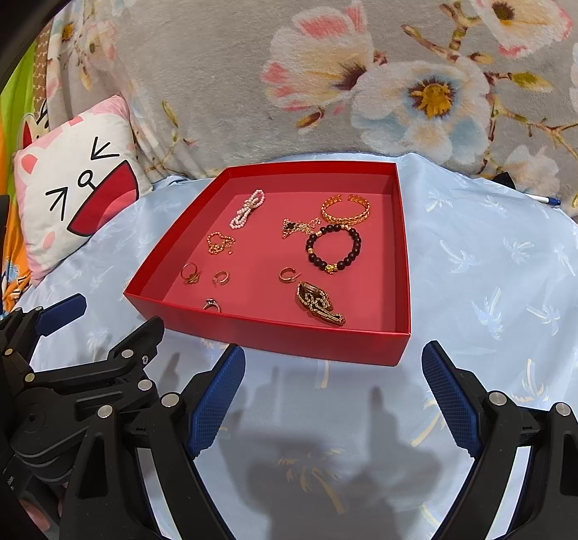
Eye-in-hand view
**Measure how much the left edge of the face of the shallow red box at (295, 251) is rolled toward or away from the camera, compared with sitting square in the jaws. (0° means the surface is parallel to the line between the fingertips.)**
3 degrees away

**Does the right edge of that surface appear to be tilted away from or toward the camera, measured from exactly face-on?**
Toward

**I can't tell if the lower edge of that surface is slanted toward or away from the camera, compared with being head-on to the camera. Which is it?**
Toward

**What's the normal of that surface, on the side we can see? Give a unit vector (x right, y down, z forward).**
x=-0.18, y=-0.67, z=-0.72

